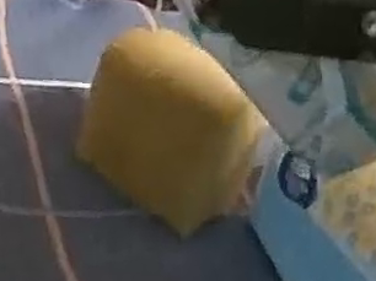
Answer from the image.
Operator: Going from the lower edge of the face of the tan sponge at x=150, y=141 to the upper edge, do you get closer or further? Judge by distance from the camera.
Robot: Closer
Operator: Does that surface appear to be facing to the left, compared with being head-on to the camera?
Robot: Yes
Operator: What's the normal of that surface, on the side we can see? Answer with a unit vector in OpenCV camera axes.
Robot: (-0.56, 0.31, -0.77)
